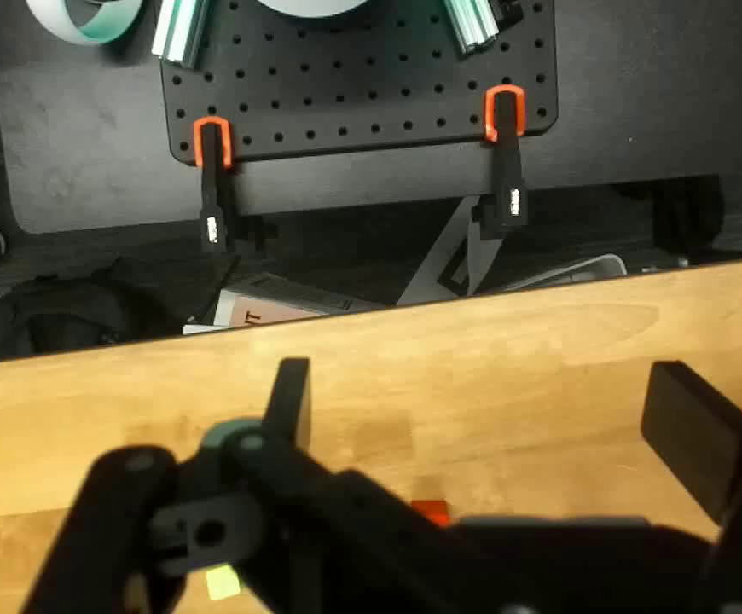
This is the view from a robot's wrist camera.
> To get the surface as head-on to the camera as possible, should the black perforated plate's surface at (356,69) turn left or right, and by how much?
Turn it right by 2°.
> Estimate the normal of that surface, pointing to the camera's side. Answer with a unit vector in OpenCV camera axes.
x=-0.01, y=0.12, z=-0.99
